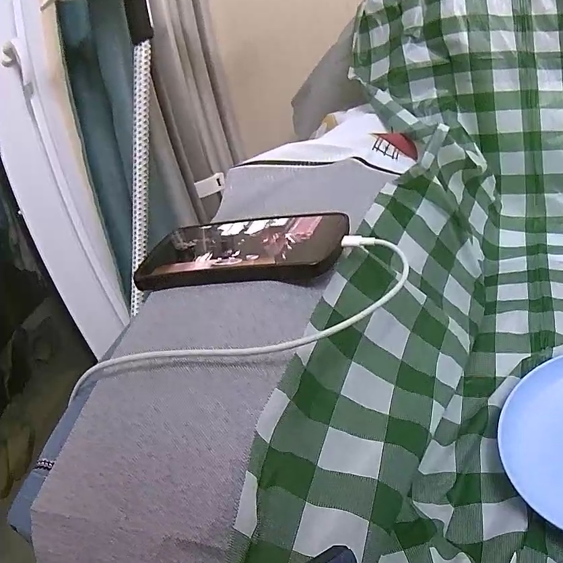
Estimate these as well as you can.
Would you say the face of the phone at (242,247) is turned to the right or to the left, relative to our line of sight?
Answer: left
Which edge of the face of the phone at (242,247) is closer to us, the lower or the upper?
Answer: lower
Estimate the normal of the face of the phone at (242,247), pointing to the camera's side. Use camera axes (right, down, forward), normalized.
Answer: [-0.22, -0.83, -0.52]
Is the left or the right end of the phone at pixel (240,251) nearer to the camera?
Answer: right
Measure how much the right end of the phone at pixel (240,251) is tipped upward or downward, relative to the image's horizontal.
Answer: 6° up
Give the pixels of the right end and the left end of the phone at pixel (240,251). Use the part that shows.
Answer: (350,244) and (133,266)
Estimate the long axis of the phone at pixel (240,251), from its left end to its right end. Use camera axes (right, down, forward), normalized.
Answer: [0.94, -0.03, -0.34]
